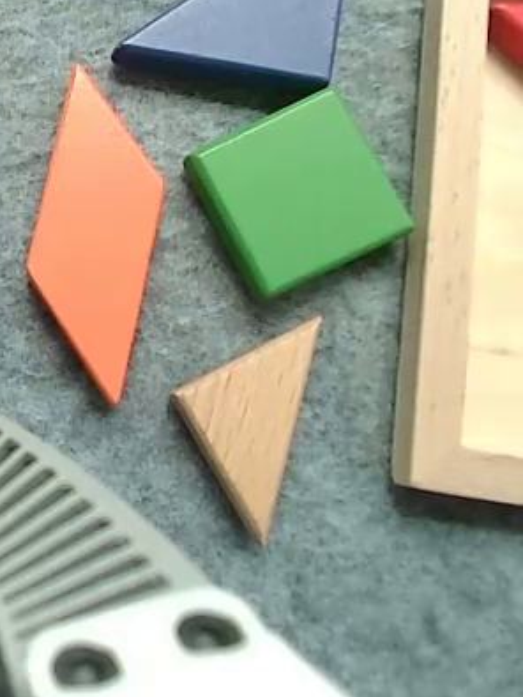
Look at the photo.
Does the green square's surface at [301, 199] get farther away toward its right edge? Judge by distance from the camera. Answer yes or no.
Yes.

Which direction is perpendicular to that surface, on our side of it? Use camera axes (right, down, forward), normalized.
x=0.28, y=-0.07, z=-0.96

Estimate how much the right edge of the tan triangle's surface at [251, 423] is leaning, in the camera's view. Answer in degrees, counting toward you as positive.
-16

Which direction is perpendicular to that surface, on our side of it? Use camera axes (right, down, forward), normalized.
x=0.29, y=-0.07, z=-0.95

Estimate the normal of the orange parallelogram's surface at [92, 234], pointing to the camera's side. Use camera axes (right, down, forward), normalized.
x=0.27, y=-0.06, z=-0.96

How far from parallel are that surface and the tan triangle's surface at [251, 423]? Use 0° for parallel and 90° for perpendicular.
1°.

